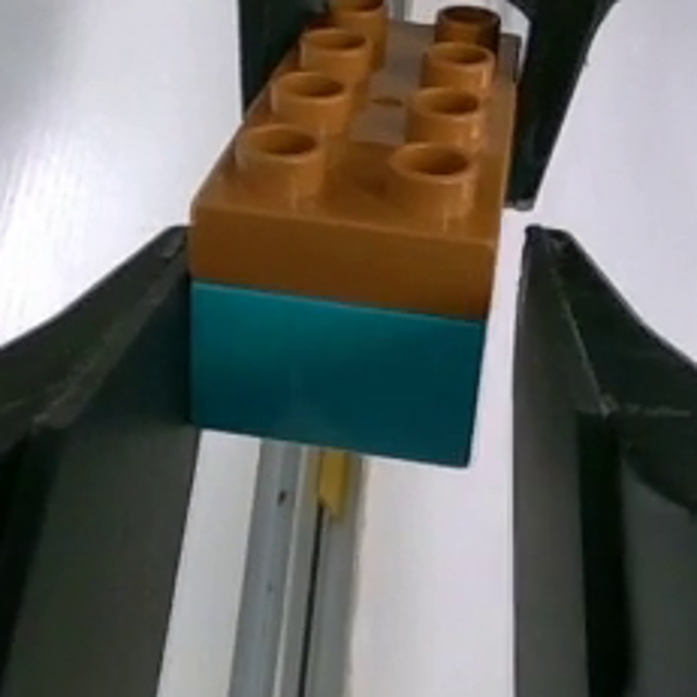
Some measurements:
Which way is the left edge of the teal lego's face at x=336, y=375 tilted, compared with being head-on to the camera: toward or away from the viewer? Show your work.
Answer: Normal (right, down, forward): x=-0.13, y=0.56, z=-0.82
Result: Away from the viewer
